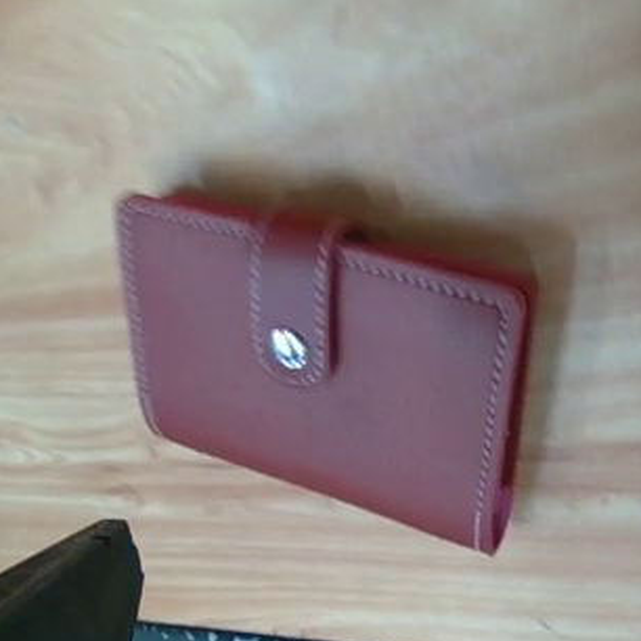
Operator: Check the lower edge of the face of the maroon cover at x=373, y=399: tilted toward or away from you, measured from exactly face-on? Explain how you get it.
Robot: Normal (right, down, forward): x=-0.50, y=0.41, z=-0.76
Result: Away.
